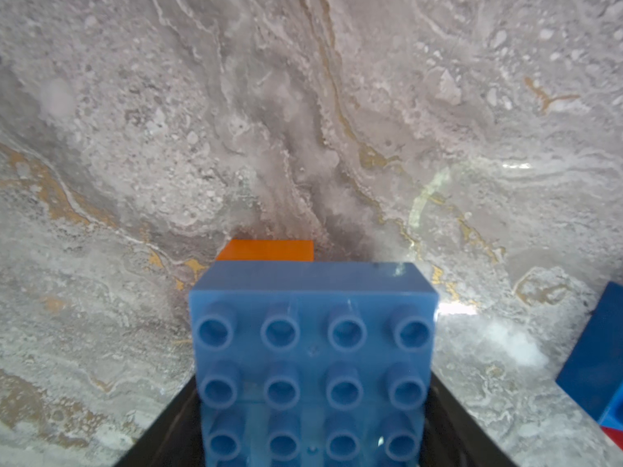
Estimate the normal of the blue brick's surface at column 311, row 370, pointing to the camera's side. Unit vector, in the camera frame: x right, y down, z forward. (0.01, 0.25, -0.97)
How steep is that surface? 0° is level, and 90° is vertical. 2 degrees
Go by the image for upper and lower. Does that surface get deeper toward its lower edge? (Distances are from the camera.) yes
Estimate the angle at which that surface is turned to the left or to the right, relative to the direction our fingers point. 1 degree right
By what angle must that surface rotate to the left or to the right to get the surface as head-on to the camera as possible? turn it 1 degree left
